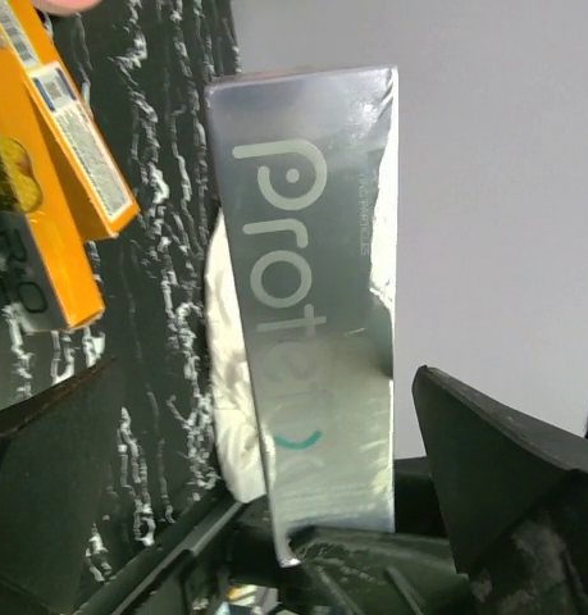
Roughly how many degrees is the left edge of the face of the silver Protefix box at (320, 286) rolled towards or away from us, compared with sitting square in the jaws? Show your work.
Normal (right, down, forward): [0.10, 0.45, -0.89]
Line between the fingertips: [1.00, 0.01, 0.04]
Result: 4° towards us
